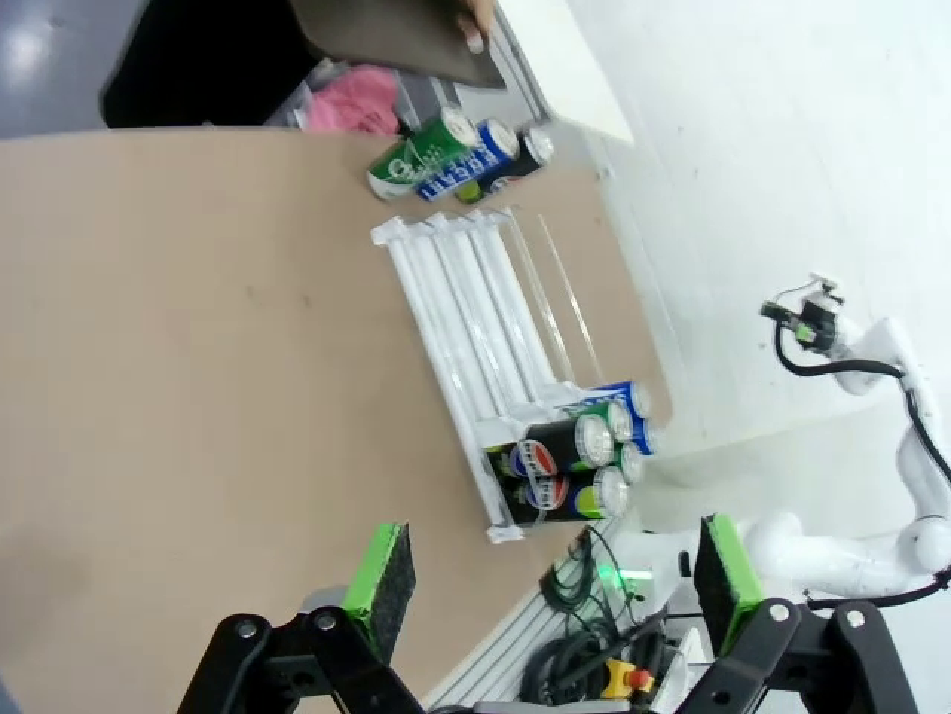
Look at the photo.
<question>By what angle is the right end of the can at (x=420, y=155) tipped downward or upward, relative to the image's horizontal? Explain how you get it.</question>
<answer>Ends: right (x=468, y=120); left (x=373, y=191)
Result: upward by 36 deg</answer>
